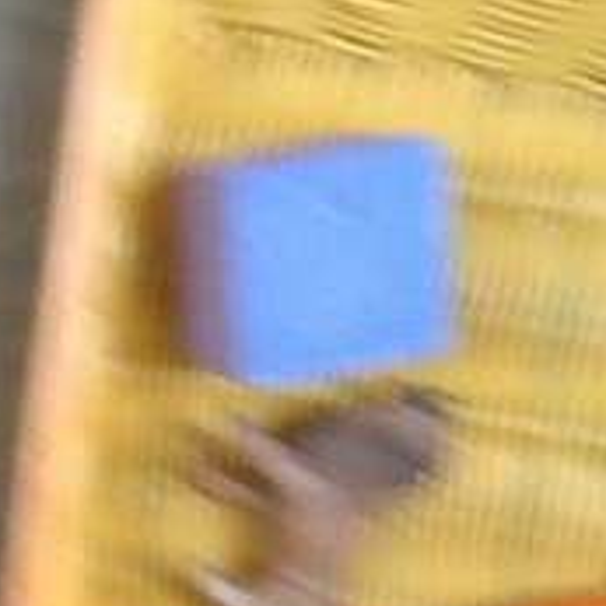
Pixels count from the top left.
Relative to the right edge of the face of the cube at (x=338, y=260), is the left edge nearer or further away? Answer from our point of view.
Nearer

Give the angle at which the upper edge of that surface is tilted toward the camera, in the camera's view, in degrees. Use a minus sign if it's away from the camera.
1

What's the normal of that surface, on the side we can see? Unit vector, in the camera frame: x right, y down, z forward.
(0.37, 0.05, -0.93)

